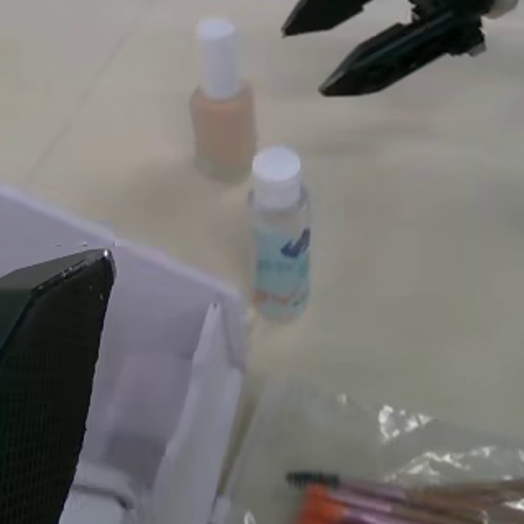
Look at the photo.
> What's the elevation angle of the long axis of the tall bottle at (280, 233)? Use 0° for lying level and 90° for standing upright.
84 deg.
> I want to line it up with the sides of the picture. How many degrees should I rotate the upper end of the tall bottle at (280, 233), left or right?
Turn it right by 2 deg.
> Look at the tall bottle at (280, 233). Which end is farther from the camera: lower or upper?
The lower end.
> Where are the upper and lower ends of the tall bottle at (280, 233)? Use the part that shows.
(276, 146) and (283, 321)
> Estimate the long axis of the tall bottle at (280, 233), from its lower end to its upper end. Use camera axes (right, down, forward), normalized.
(-0.05, -0.74, -0.67)
